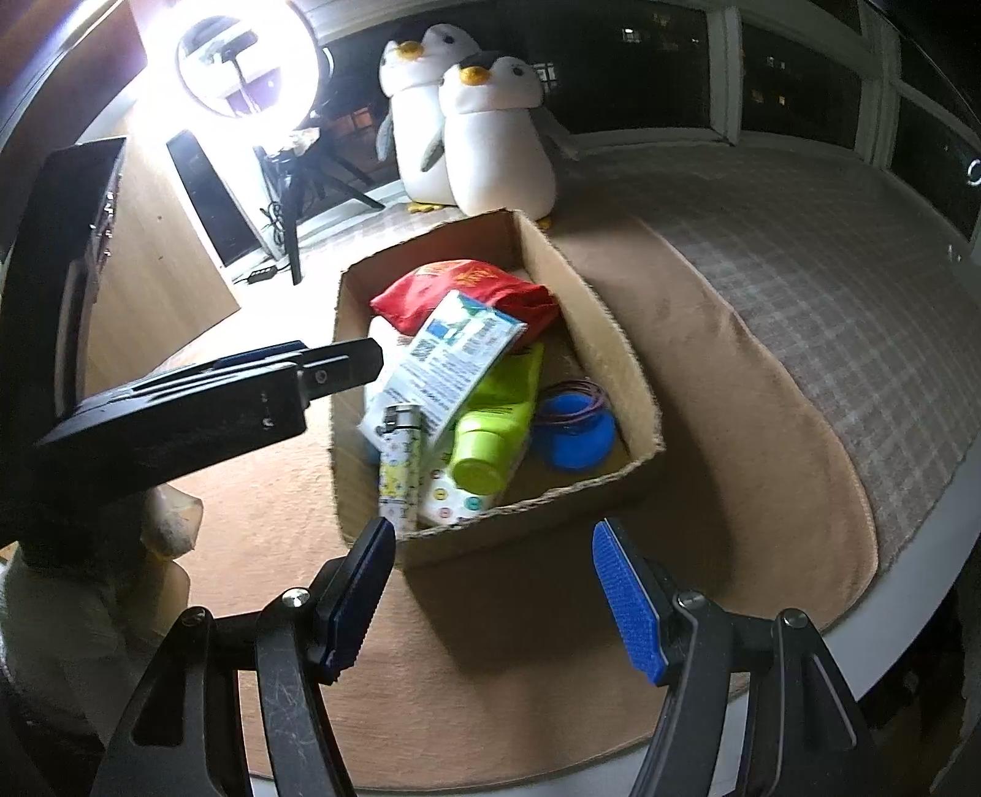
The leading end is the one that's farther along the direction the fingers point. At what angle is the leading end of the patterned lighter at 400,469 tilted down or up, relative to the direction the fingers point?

Up by 63 degrees.

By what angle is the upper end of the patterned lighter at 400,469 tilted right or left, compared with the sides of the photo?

Right by 3 degrees.

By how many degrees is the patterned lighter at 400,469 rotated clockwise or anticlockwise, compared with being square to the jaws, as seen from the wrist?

Clockwise by 1 degree.

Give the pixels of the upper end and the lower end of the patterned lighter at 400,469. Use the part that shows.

404,403 and 397,534

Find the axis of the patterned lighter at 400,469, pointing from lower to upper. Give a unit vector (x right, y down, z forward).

x=0.02, y=-0.96, z=0.28

